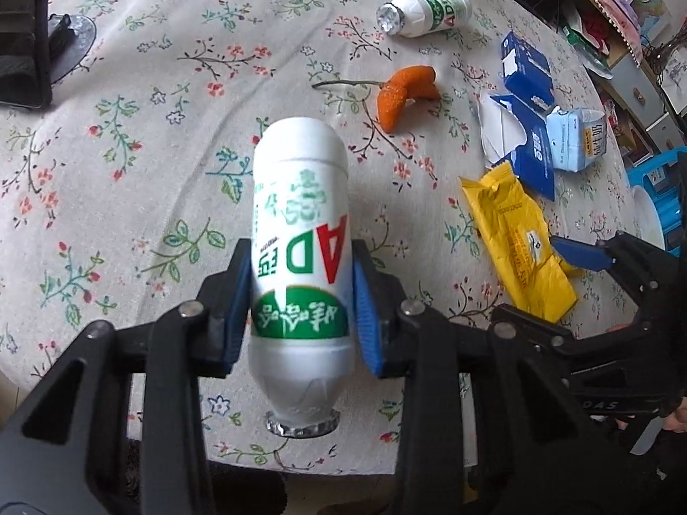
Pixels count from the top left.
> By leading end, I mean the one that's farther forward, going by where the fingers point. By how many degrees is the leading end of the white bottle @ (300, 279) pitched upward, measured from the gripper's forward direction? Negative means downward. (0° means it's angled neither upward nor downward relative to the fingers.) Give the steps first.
Ends: upper (297, 117); lower (303, 437)
Axis, lower to upper (right, down, forward): x=-0.06, y=-0.99, z=0.15
Fingers: x=-0.14, y=-0.52, z=0.84
Result: 50
